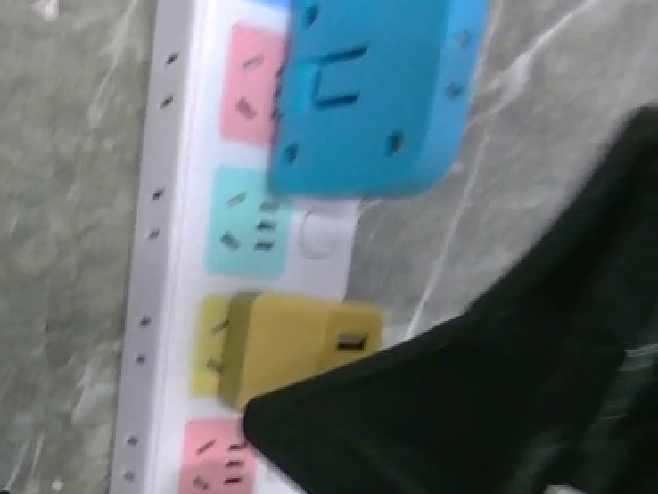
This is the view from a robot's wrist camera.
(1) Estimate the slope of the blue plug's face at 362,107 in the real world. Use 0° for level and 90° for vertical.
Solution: 81 degrees.
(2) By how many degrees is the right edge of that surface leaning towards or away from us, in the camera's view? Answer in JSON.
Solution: {"direction": "towards", "degrees": 35}
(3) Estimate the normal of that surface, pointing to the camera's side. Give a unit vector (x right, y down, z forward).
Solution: [-0.60, 0.04, -0.80]
